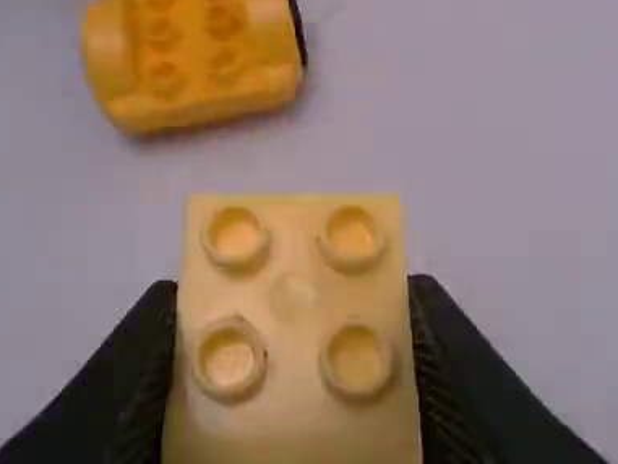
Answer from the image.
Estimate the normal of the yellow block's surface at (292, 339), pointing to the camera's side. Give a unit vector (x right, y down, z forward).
[0.05, -0.34, -0.94]
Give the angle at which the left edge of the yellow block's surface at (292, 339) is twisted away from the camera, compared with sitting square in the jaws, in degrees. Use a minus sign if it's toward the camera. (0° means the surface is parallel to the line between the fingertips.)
-3
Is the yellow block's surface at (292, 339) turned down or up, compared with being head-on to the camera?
Up.
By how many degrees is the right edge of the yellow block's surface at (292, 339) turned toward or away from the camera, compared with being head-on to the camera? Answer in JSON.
{"direction": "away", "degrees": 1}
